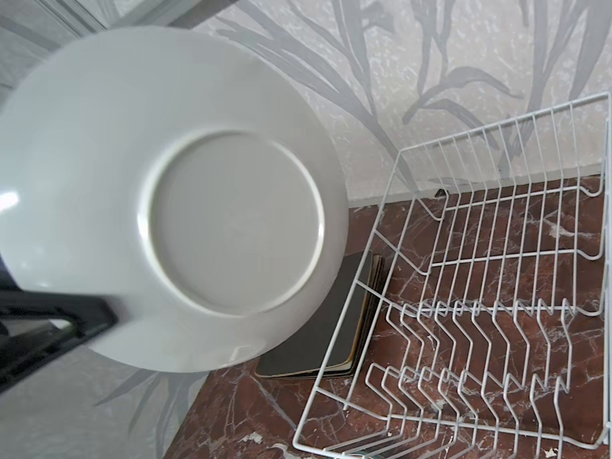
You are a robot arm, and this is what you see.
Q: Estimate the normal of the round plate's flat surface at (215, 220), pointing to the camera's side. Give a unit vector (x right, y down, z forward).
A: [0.53, 0.15, -0.84]
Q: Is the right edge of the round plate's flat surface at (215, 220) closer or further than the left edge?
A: further
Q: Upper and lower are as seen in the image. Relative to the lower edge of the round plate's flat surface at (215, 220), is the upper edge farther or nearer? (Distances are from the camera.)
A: nearer
